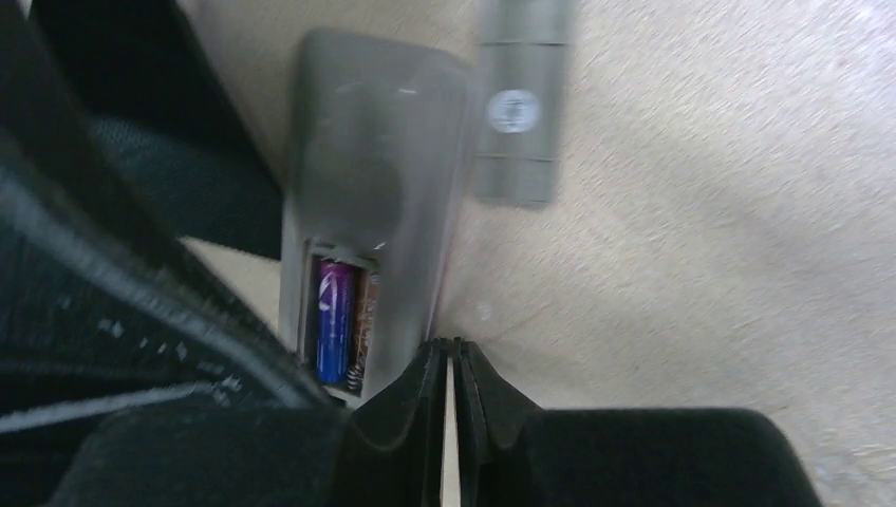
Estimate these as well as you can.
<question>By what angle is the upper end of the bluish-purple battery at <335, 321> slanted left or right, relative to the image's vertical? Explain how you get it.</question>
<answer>Ends: upper <337, 260>; lower <332, 382>
Result: 2° right</answer>
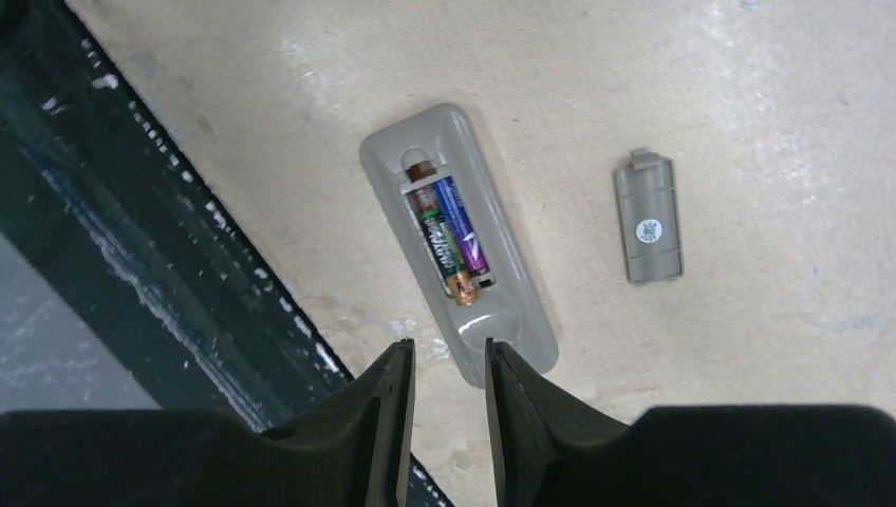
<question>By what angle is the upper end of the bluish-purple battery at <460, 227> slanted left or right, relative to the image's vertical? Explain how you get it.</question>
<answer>Ends: upper <440, 179>; lower <480, 274>
Result: 23° left</answer>
